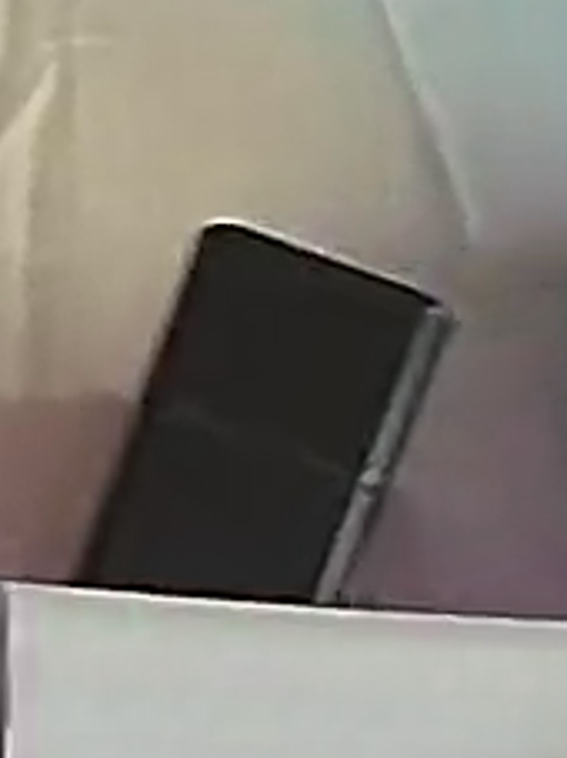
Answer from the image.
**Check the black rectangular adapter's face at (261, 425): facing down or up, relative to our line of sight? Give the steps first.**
Normal (right, down, forward): x=0.09, y=-0.50, z=-0.86
Result: up

